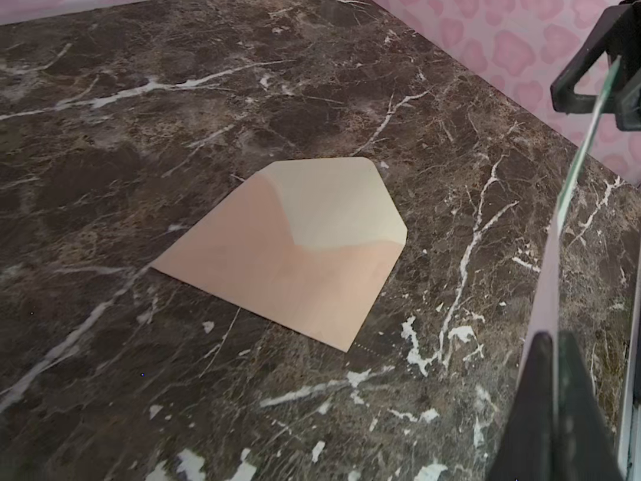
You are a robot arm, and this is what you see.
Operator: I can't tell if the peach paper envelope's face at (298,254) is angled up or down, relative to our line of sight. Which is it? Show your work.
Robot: Normal (right, down, forward): [0.12, -0.53, -0.84]
Result: Up
